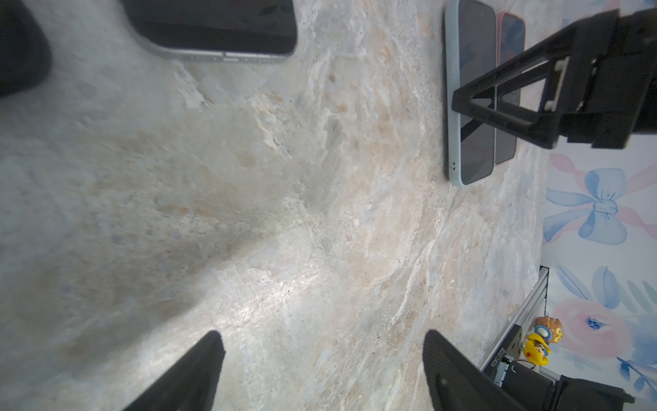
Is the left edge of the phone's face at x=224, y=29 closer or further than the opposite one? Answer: Closer.
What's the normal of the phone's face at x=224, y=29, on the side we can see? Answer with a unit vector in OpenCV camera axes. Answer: x=0.58, y=0.14, z=-0.80
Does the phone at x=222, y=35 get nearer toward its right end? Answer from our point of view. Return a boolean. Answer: False
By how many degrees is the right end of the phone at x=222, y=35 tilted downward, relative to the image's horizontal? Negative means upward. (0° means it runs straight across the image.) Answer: 1
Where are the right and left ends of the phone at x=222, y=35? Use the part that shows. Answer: x=297, y=36 and x=132, y=33
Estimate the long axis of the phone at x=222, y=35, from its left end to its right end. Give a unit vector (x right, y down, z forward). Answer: x=0.79, y=-0.32, z=0.51
